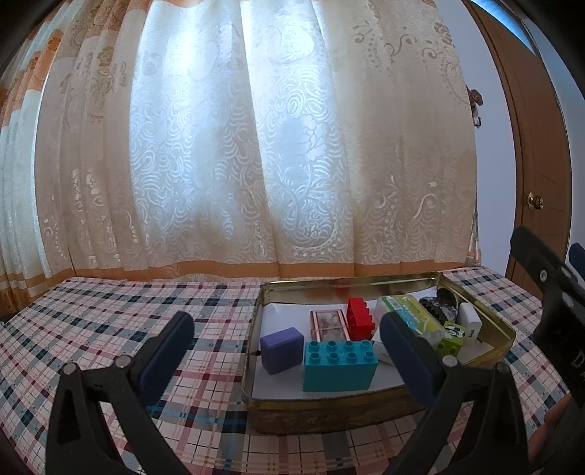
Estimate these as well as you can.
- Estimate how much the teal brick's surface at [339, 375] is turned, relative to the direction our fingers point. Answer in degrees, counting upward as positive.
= -1
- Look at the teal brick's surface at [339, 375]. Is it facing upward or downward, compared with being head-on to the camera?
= Downward
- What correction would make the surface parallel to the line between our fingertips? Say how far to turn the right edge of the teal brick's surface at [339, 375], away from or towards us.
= Turn it away from us by 6 deg
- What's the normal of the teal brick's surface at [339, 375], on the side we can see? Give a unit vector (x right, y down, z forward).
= x=-0.07, y=0.22, z=-0.97
